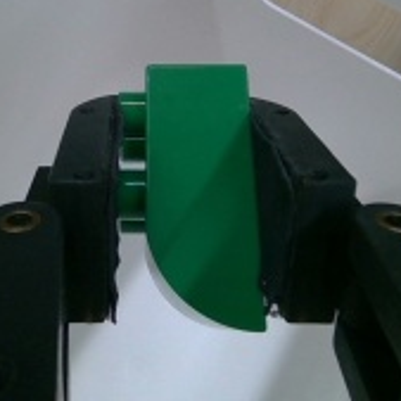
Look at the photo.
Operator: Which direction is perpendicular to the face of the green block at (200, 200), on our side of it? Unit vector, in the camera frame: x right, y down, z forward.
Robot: x=0.07, y=-0.21, z=-0.98
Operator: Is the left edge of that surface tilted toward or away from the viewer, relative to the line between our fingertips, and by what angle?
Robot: 3 degrees away.
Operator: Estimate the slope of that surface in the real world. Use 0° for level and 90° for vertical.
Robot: 9 degrees.
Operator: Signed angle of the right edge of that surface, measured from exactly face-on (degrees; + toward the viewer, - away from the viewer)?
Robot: -4
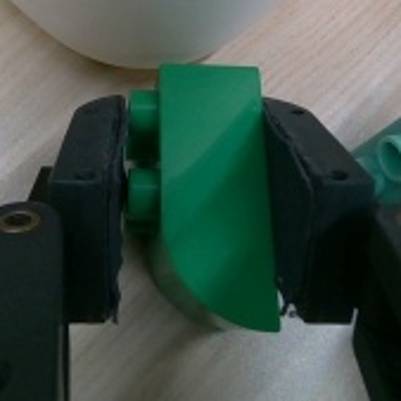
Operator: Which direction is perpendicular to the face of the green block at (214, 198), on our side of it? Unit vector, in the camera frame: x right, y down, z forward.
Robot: x=0.21, y=-0.26, z=-0.94
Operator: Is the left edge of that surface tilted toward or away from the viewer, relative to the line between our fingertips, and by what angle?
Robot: 6 degrees toward.
